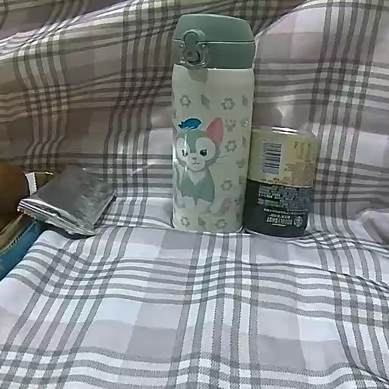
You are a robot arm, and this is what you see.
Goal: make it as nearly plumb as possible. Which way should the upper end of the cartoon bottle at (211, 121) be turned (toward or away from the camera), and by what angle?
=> Turn it away from the camera by 4°.
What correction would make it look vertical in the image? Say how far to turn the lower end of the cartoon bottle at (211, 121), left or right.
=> Turn it right by 1°.
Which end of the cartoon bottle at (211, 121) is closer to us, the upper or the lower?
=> The upper end.
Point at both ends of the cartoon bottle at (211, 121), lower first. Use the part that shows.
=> (209, 231) and (212, 14)
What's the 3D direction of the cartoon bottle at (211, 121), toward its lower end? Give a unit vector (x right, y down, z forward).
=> (0.00, 0.92, 0.39)
